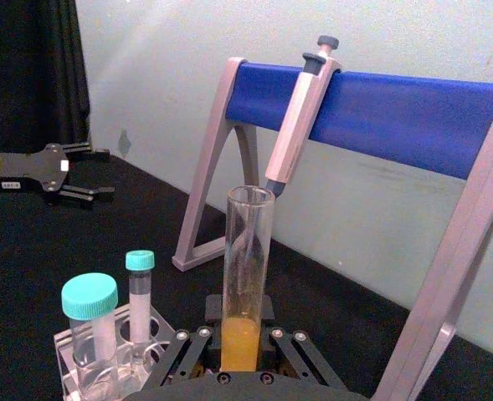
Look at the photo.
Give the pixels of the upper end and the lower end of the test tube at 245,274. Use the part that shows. 252,186 and 237,372
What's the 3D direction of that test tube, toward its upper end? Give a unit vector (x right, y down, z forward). [0.06, -0.91, -0.41]
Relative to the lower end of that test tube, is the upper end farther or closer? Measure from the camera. Closer
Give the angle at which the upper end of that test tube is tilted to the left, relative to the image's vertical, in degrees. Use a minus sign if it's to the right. -4
